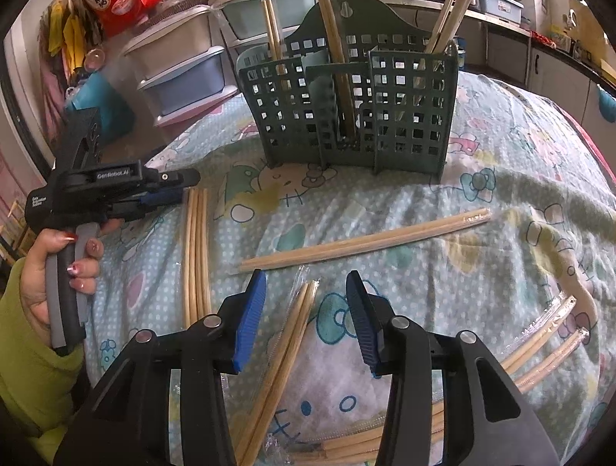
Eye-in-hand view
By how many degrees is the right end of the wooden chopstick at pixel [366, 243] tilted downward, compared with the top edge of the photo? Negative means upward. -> -12
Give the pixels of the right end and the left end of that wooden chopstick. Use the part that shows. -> [490, 213] and [237, 266]
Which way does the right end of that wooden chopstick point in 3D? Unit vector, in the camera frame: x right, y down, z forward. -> [0.98, -0.18, -0.08]
